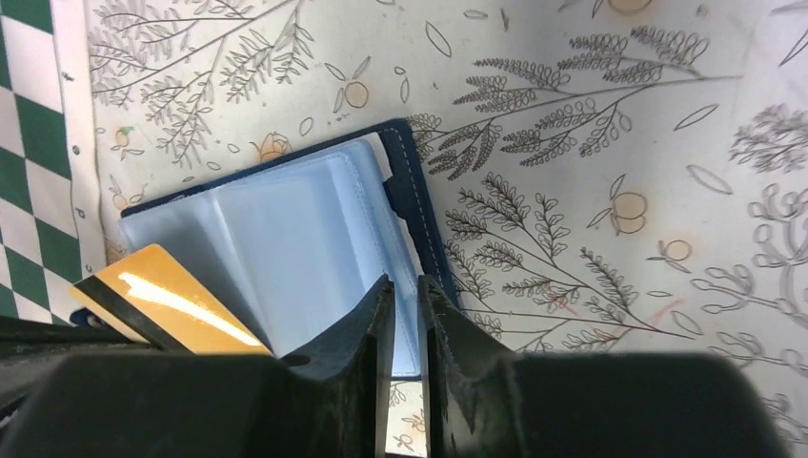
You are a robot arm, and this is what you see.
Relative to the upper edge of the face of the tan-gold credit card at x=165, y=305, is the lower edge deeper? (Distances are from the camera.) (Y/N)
Y

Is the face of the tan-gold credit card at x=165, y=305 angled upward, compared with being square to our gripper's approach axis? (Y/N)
Y

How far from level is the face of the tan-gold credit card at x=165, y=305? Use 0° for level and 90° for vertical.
24°

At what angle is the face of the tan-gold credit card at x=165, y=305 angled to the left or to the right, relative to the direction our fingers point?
4° right

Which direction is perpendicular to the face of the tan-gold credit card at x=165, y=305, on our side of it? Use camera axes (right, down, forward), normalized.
x=0.05, y=0.40, z=-0.91

